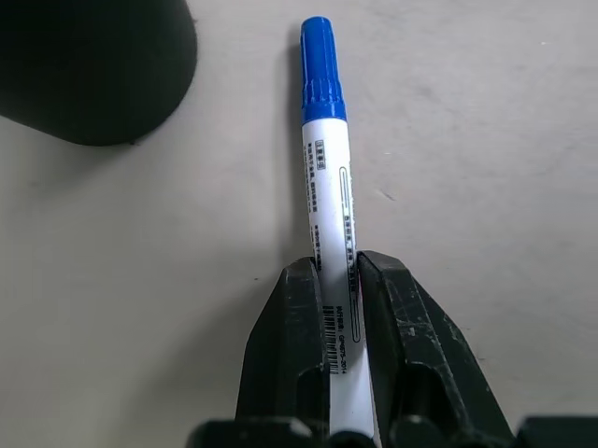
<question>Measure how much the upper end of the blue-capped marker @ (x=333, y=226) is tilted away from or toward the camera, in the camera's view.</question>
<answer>3 deg away.</answer>
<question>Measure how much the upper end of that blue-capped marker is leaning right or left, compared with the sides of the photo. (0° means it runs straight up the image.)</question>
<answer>5 deg left.</answer>
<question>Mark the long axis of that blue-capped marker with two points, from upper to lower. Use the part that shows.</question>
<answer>(x=314, y=17) and (x=352, y=437)</answer>
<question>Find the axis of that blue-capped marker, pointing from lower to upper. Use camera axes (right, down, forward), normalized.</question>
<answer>x=-0.09, y=-1.00, z=0.05</answer>
